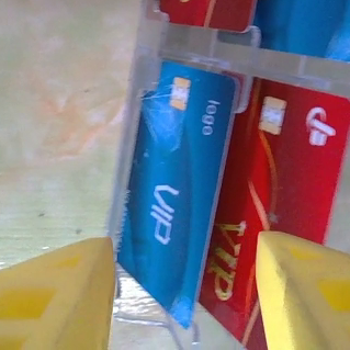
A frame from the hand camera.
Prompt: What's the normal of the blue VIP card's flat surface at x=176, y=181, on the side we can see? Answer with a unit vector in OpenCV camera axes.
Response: (-0.71, 0.07, -0.70)

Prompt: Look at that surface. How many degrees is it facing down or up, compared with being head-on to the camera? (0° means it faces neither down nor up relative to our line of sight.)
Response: 7° down

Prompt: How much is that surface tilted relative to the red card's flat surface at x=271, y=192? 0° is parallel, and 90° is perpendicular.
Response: 1°

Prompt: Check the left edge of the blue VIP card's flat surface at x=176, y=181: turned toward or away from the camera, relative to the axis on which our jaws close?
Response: Away

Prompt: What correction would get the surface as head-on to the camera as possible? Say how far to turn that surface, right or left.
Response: Turn it 45° right

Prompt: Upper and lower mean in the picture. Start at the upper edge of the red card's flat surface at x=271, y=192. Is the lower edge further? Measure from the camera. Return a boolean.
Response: True

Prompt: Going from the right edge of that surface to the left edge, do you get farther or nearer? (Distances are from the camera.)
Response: Farther

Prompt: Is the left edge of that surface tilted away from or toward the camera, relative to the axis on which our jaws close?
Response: Away

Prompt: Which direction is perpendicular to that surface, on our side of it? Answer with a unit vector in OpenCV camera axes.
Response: (-0.71, 0.08, -0.70)

